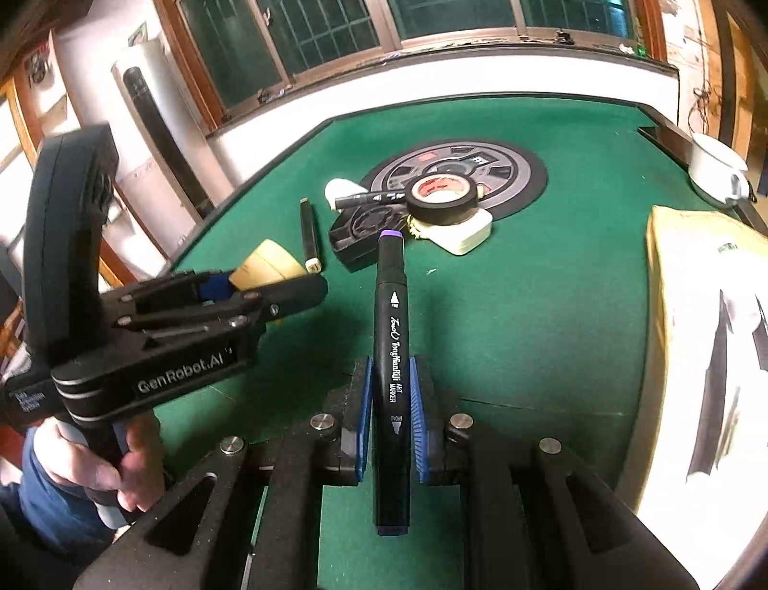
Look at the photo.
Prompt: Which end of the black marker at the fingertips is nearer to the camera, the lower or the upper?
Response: the lower end

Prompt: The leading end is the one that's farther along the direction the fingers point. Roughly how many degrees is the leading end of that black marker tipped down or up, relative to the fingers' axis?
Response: up by 43 deg

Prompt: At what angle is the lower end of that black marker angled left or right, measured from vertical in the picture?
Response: right by 1 deg

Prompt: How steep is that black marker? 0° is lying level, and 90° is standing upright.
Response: 10 deg

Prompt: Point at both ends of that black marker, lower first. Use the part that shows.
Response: column 392, row 535 and column 389, row 230

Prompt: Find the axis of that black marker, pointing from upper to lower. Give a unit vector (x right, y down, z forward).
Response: [0.00, 0.85, -0.53]

